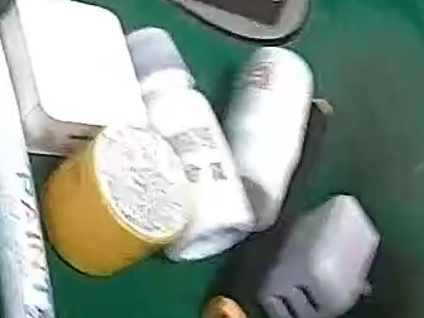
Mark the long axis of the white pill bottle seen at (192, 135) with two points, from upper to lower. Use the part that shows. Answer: (139, 29) and (240, 244)
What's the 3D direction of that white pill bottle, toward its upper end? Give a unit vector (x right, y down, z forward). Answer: [-0.43, -0.85, 0.31]
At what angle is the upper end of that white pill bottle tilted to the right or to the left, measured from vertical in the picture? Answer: 25° left.
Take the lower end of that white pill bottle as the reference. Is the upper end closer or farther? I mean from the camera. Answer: Farther.
